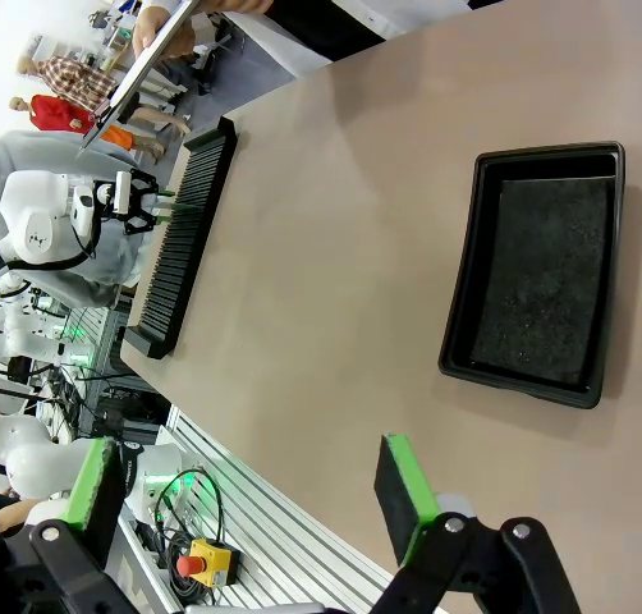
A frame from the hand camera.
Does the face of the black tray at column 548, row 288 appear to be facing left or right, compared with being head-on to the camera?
left
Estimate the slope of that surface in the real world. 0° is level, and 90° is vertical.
1 deg
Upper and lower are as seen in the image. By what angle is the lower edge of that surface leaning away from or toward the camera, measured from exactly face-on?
18 deg toward the camera
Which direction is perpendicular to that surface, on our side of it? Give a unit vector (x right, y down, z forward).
x=-0.74, y=-0.26, z=-0.62
